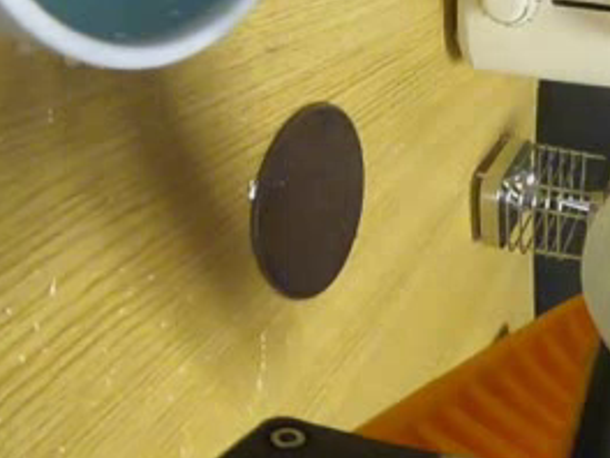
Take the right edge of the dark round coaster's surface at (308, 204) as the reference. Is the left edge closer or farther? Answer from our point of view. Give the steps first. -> Normal (right, down, forward): x=0.84, y=0.23, z=-0.49
Result: Closer.
